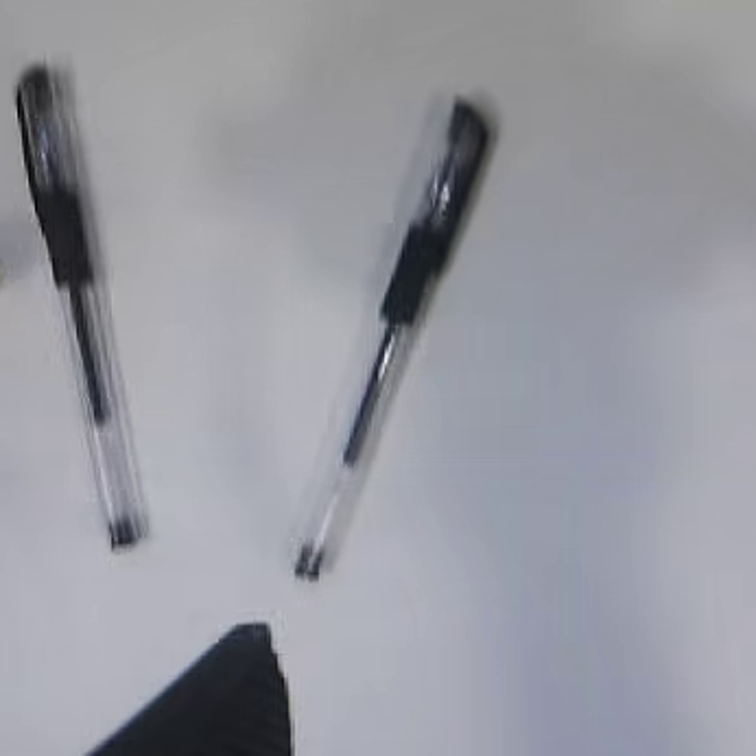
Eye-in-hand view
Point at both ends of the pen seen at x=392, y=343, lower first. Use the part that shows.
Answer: x=306, y=579 and x=477, y=104
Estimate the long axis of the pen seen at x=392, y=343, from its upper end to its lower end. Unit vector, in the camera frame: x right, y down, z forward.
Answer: x=-0.33, y=0.92, z=0.19
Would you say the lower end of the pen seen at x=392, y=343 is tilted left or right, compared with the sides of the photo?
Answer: Left
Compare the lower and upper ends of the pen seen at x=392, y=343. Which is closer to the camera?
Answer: The upper end
